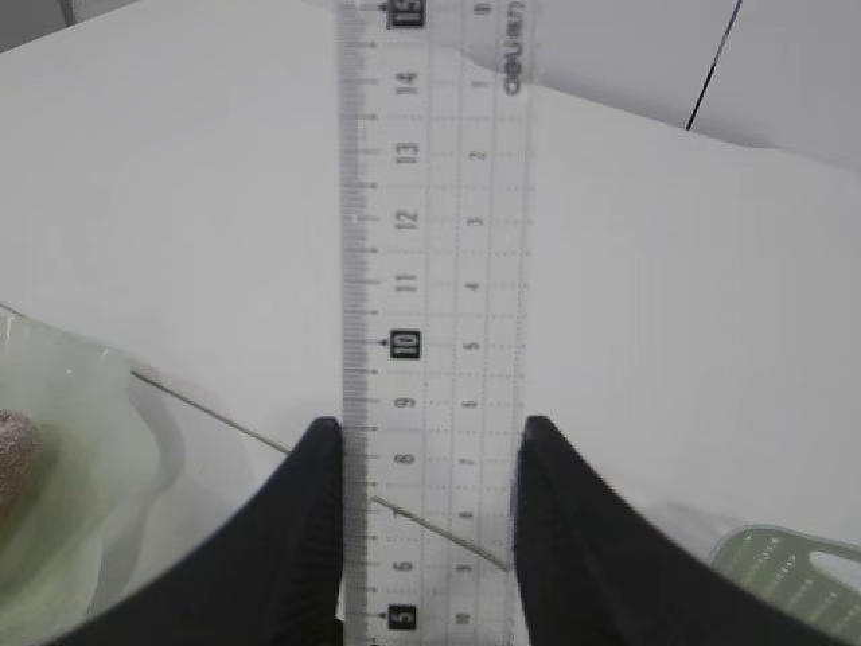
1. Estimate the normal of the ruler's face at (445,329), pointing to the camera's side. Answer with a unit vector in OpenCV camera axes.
x=0.01, y=0.22, z=-0.98
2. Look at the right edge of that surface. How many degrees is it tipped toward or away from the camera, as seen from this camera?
Away from the camera by 2°.
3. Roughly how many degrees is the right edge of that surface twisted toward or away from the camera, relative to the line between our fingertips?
Toward the camera by 1°.
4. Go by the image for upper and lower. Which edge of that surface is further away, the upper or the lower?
The lower edge.
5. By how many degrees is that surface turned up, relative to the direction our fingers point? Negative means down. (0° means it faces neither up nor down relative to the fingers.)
14
